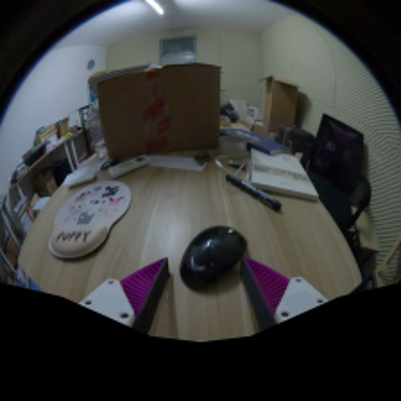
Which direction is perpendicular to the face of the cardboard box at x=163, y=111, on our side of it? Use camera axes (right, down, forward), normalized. [0.15, 0.61, -0.77]
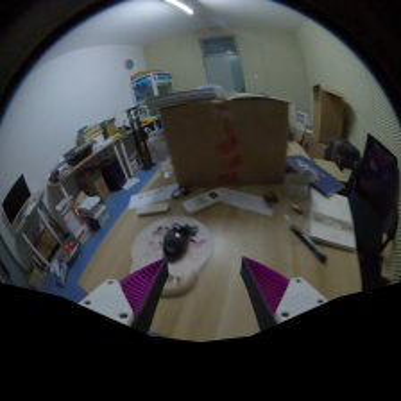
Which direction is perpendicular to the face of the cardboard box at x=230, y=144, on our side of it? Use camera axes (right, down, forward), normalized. [-0.13, 0.63, -0.76]
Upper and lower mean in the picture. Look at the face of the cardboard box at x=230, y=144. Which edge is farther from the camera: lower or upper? the lower edge
